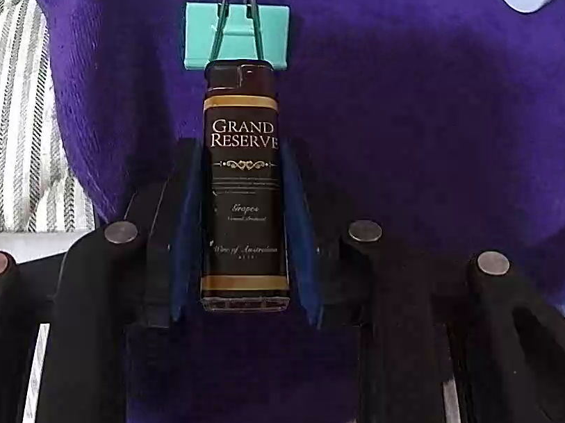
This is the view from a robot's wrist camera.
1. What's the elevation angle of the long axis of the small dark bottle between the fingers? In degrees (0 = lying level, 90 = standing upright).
1°.
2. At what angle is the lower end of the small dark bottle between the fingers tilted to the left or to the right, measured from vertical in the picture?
Right by 1°.
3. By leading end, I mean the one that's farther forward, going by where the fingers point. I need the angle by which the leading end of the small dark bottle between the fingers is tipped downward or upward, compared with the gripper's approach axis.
Up by 37°.
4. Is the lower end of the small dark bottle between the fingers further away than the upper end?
No.
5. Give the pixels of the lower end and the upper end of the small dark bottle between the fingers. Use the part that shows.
244,312 and 241,60
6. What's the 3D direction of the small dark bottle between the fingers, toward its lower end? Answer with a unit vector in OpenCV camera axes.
x=0.05, y=0.97, z=-0.25
